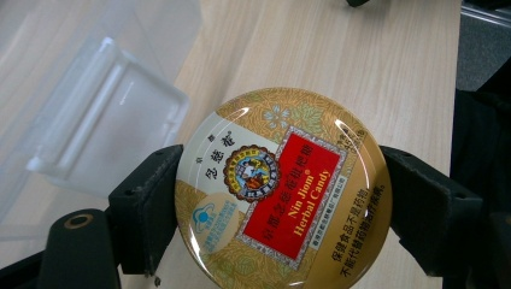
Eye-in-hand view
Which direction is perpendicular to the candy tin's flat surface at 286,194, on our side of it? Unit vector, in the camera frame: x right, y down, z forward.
(0.00, -0.15, -0.99)
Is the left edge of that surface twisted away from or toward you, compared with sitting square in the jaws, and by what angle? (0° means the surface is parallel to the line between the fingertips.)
0°
